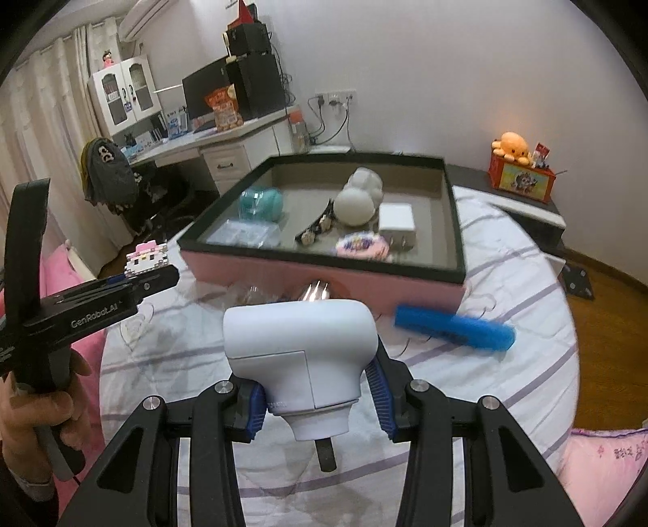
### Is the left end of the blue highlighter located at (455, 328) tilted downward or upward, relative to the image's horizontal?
upward

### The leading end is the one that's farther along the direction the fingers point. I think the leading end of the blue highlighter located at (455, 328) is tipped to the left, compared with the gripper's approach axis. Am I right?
yes

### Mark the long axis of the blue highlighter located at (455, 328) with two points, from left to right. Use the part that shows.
(395, 313) and (514, 341)

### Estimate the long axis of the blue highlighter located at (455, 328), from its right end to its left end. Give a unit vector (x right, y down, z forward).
[-0.90, -0.19, 0.40]

